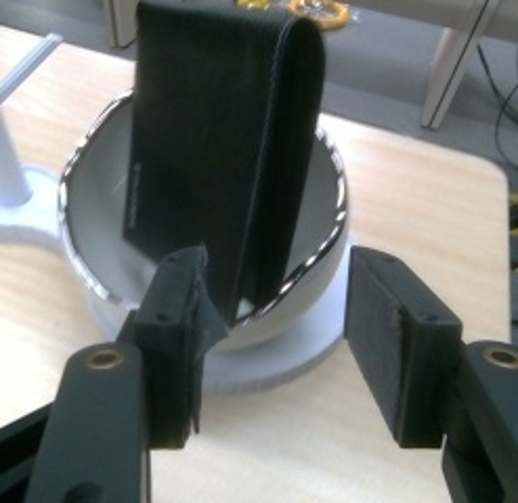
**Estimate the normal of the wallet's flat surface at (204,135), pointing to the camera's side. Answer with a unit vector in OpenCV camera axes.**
[-0.65, 0.19, -0.74]

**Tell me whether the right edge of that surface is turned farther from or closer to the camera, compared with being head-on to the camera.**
Closer

